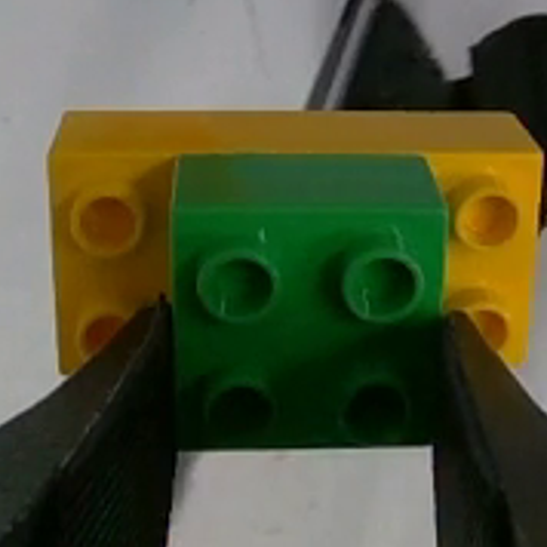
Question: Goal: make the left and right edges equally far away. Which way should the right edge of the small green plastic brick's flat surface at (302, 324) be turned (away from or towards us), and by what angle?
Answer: Turn it towards us by 5 degrees.

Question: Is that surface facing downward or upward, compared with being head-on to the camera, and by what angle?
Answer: Downward by 21 degrees.

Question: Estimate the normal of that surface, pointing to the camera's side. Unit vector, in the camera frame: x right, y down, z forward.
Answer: (0.05, 0.32, -0.95)

